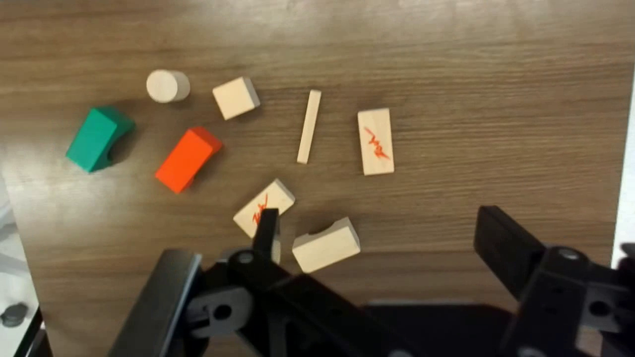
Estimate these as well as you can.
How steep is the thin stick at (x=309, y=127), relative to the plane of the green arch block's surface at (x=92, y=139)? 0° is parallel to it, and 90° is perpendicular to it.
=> 1 degree
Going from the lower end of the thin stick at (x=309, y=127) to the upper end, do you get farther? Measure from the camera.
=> nope
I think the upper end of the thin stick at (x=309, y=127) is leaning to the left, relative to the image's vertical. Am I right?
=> nope
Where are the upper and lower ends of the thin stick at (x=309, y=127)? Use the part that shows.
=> (x=316, y=90) and (x=301, y=163)
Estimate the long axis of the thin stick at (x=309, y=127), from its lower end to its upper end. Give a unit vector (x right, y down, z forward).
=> [0.20, -0.94, -0.28]
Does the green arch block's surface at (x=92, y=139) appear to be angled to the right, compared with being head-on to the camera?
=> nope
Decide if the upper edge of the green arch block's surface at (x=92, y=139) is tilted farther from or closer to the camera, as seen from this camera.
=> closer to the camera
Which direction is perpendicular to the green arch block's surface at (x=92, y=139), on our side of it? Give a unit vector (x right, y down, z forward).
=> [-0.13, 0.23, -0.96]
